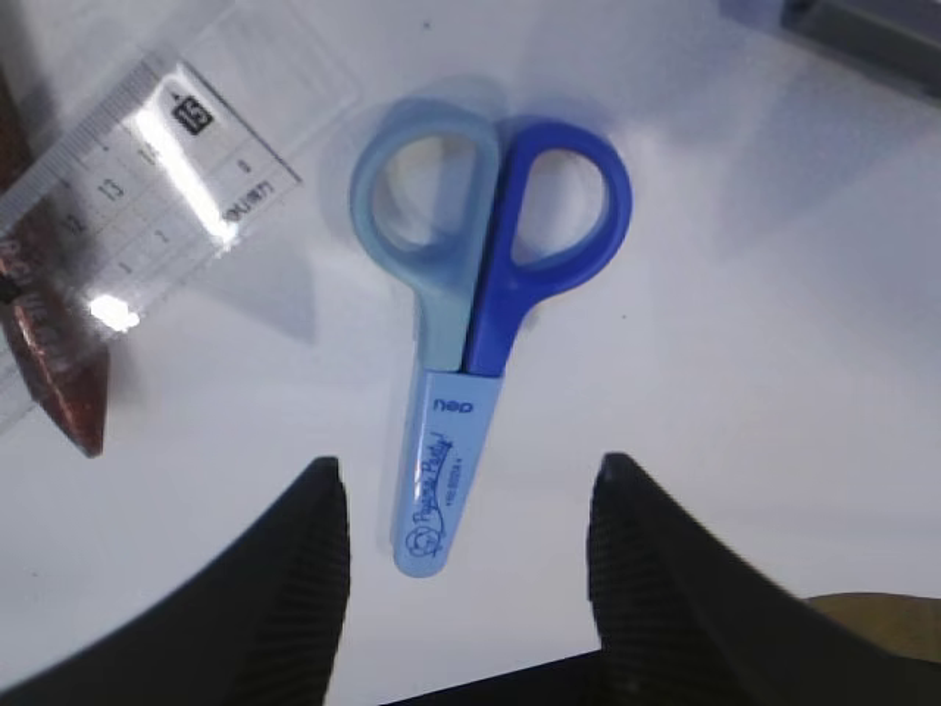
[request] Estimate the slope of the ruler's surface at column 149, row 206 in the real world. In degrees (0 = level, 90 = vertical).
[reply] 3 deg.
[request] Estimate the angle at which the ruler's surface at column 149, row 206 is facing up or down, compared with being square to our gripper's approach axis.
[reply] Down by 8 deg.
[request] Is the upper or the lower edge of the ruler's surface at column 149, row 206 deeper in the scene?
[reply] Lower.
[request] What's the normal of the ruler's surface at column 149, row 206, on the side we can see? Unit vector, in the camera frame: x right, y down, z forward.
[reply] [-0.01, 0.57, -0.82]
